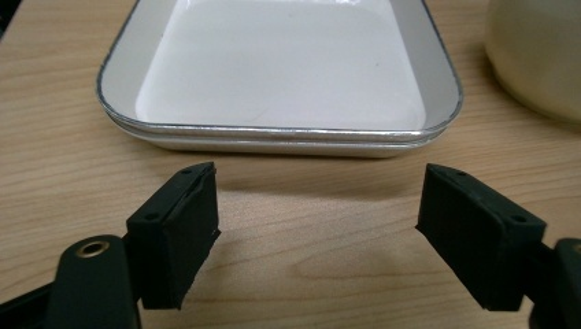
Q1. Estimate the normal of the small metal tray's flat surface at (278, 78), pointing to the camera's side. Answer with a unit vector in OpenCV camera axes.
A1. x=0.05, y=-0.52, z=-0.85

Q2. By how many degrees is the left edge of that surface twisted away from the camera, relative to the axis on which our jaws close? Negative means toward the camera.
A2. -3

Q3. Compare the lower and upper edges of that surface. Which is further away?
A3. upper

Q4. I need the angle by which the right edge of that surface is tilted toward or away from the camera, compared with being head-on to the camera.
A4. away by 1°

